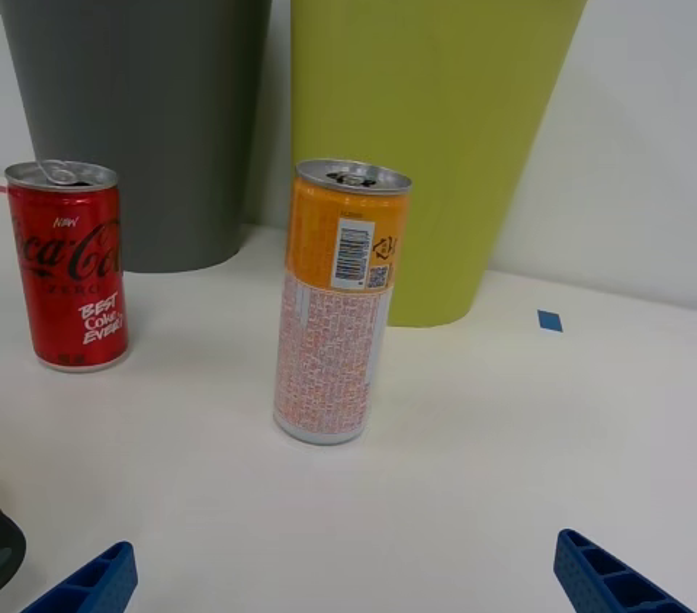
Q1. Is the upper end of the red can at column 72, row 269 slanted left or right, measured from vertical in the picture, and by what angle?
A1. Left by 5°

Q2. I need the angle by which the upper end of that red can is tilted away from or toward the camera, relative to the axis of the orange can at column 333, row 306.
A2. Away by 1°

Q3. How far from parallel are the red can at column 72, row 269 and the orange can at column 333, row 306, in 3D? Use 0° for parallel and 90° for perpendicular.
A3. 2°

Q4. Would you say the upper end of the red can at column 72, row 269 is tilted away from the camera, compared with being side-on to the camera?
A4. No

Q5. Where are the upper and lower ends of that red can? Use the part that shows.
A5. column 64, row 161 and column 81, row 370

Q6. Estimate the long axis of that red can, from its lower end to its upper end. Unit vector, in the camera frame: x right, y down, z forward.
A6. (0.17, -0.90, -0.39)

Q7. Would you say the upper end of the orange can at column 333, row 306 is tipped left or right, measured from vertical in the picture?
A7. Right

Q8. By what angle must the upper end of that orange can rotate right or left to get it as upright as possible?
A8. Turn it left by 1°

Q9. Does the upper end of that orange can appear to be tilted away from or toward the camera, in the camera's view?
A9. Toward

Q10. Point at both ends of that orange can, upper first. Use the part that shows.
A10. column 356, row 162 and column 312, row 442

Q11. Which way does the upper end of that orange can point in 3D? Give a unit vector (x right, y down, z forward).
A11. (0.15, -0.89, -0.43)

